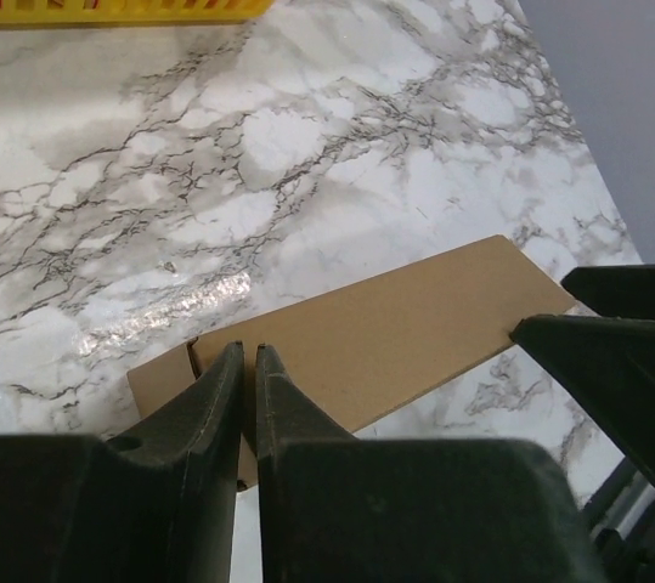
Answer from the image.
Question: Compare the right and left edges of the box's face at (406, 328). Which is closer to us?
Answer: left

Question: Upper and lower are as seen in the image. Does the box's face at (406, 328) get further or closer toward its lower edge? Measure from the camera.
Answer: closer

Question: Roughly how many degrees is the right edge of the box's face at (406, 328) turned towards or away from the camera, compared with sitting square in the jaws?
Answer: away by 16 deg

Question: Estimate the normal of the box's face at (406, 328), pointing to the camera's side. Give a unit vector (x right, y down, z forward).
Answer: (0.36, -0.61, -0.71)

